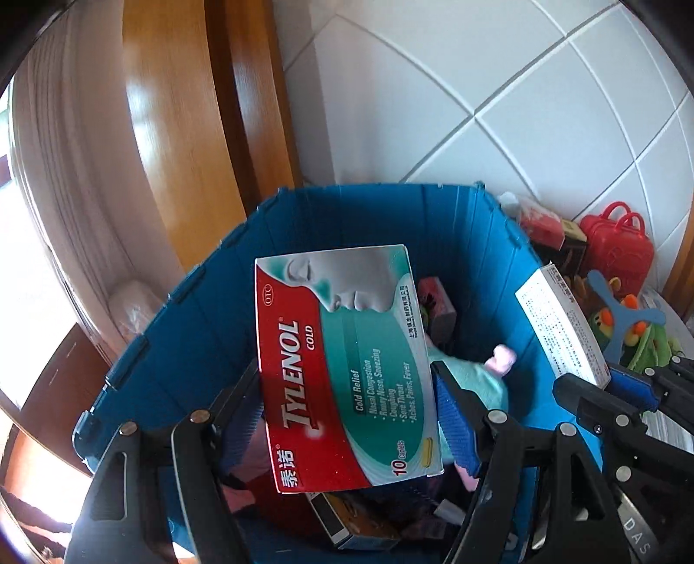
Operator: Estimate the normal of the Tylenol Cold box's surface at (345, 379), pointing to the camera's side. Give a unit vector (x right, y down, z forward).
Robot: [0.08, -0.44, -0.89]
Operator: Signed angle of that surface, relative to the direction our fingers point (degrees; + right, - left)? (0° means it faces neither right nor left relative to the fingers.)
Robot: 5
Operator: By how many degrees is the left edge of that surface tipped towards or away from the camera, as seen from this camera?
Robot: 4 degrees towards the camera.
